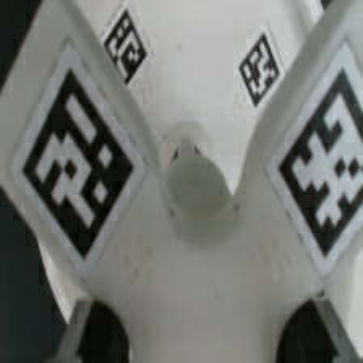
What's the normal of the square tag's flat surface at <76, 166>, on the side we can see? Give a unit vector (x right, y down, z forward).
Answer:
x=0.04, y=0.32, z=-0.95
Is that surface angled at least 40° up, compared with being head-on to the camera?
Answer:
Nope
